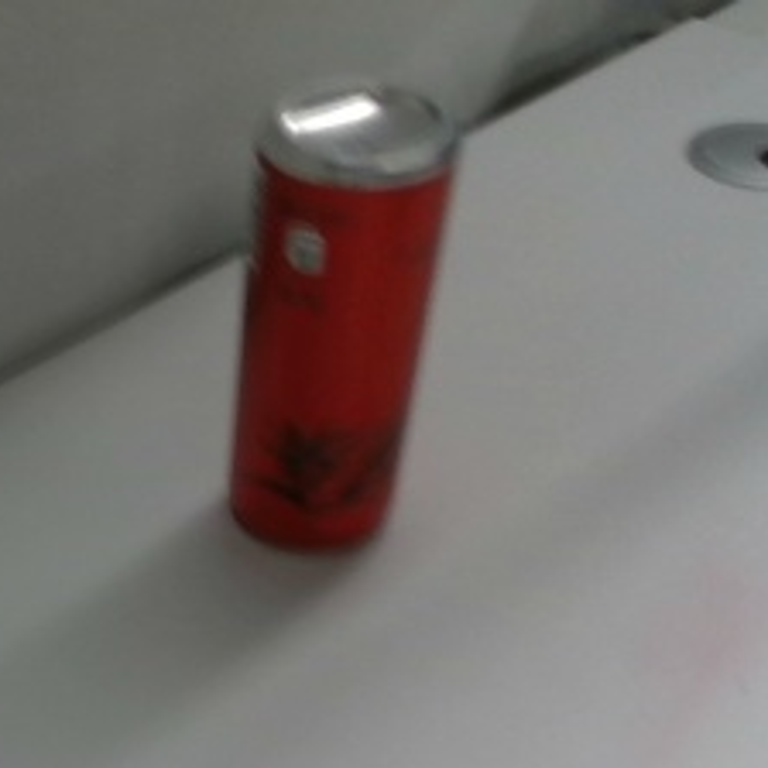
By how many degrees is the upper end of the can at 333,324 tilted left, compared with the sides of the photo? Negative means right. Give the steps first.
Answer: Ends: upper 361,83; lower 306,549
Result: -7
